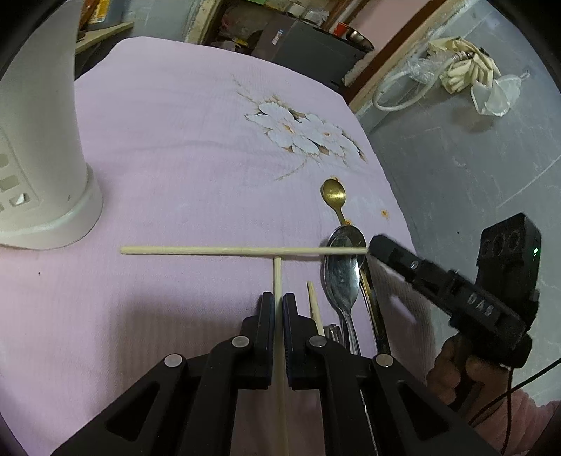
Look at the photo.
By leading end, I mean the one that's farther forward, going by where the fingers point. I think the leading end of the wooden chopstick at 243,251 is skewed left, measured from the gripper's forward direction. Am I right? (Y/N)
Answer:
N
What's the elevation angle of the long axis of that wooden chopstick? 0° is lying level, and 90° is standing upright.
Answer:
5°.
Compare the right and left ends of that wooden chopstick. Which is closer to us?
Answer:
Left.
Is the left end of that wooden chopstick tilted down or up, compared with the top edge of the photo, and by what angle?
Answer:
0°.
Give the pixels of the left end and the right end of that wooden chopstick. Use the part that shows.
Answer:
120,249 and 367,251
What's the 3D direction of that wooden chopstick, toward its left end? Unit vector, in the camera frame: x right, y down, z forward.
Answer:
[-0.92, -0.05, -0.39]
